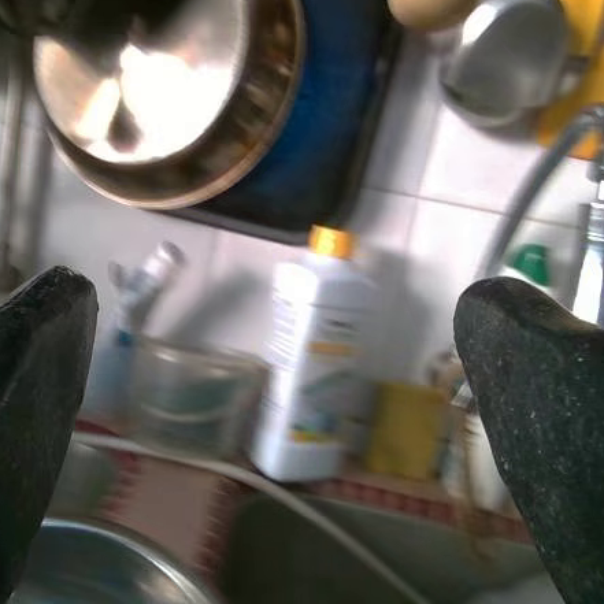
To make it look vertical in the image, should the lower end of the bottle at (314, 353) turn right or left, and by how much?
turn it right by 9°

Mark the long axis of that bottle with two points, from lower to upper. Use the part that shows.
(294, 484) and (333, 229)

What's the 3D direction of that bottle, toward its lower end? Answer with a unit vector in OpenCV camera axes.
(-0.15, 0.99, 0.03)

